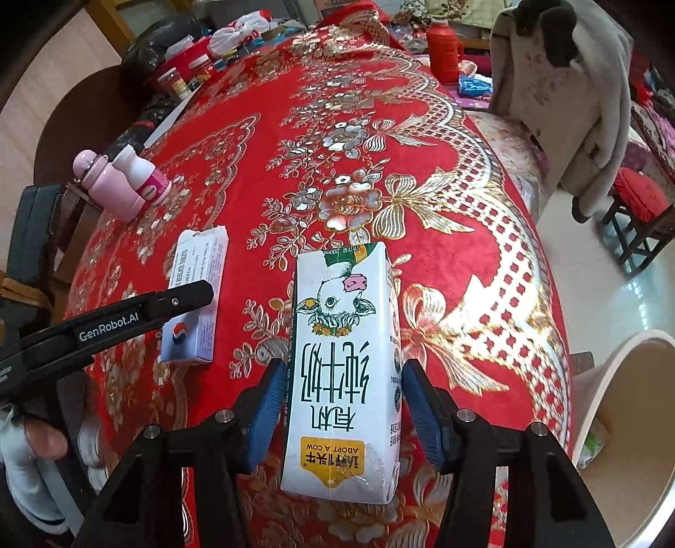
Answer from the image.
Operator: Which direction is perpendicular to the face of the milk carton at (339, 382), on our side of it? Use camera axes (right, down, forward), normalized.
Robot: (-0.26, -0.49, -0.83)
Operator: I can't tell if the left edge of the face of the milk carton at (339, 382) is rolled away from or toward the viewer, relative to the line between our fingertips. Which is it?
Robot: away
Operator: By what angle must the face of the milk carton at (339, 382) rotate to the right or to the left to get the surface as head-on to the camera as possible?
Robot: turn it 15 deg right
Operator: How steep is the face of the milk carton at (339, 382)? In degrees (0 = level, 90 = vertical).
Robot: 2 deg
